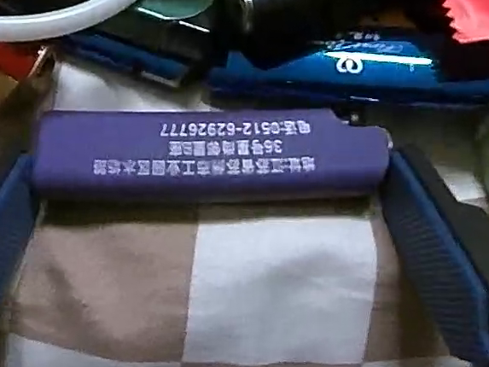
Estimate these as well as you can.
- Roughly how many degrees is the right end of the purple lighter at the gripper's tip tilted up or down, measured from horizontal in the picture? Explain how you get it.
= Ends: right (391, 152); left (31, 152)
Result: 0°.
